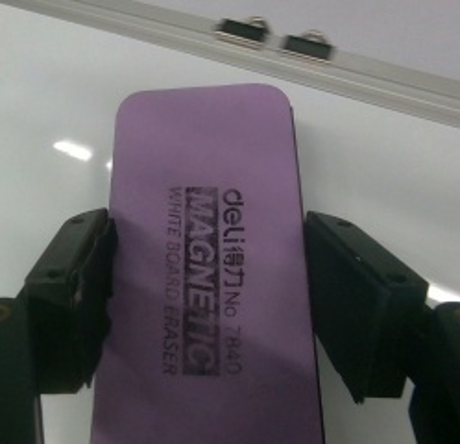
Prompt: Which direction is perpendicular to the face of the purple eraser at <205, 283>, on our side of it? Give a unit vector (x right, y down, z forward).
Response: (0.05, -0.30, -0.95)

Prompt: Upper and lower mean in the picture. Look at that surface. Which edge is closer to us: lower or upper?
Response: The lower edge

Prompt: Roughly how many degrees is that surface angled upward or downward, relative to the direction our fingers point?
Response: Upward by 36°

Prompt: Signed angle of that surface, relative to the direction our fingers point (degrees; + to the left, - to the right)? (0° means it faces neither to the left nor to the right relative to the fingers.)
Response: 8

